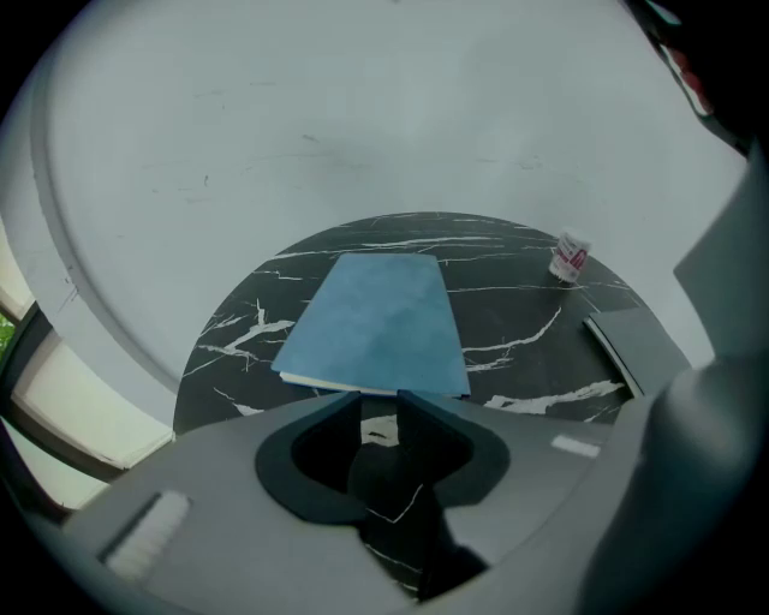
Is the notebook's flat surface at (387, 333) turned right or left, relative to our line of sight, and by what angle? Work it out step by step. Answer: Normal (right, down, forward): x=-0.05, y=-0.76, z=-0.65
Result: 3 degrees left
